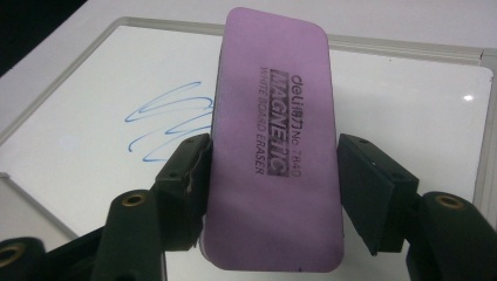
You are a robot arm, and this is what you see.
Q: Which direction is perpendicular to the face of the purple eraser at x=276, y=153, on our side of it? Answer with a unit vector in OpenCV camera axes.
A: (0.13, -0.32, -0.94)
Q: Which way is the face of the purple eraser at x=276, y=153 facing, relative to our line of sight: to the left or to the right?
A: To the right.
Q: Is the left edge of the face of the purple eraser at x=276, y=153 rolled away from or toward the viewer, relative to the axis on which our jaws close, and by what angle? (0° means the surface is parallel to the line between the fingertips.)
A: 7° toward the viewer.
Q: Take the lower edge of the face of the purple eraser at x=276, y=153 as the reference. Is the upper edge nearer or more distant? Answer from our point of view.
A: More distant.
